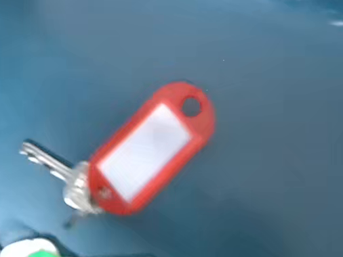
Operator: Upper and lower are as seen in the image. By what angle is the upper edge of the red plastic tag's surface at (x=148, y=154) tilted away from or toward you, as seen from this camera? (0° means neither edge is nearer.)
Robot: 4° toward
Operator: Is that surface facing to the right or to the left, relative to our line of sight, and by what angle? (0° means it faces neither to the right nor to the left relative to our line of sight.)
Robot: 2° right
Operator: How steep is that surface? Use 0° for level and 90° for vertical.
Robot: 4°
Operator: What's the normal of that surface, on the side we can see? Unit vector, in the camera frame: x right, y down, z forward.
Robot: [0.08, 0.02, -1.00]
